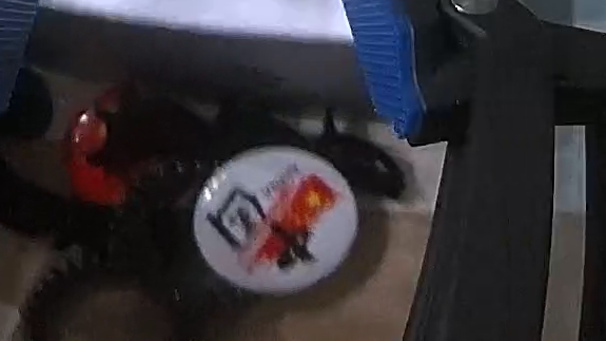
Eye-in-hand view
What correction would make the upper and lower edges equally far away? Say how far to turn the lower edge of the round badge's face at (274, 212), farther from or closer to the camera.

Turn it farther from the camera by 5°

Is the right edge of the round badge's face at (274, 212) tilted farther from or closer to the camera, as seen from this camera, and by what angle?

Closer by 4°

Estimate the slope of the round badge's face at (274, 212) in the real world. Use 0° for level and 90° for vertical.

6°

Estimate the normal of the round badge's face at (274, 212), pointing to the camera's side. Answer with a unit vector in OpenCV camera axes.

[-0.04, -0.15, -0.99]

